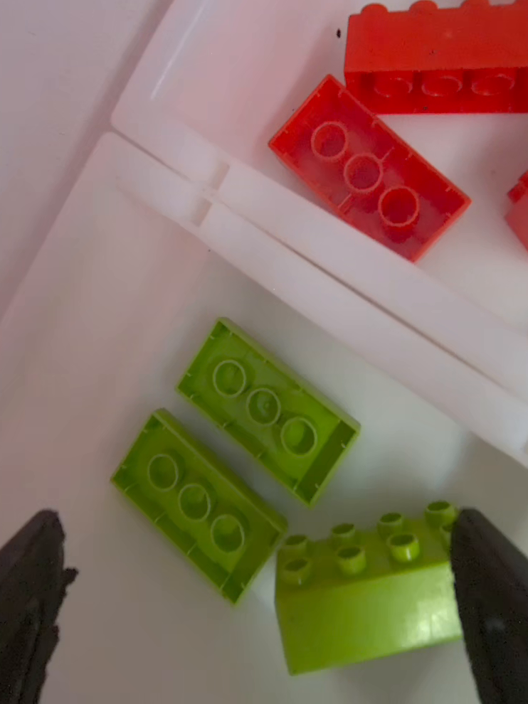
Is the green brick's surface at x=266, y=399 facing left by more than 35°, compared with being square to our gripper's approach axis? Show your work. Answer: Normal (right, down, forward): (-0.23, 0.06, -0.97)
Fingers: (-0.02, -0.59, 0.81)
Result: No
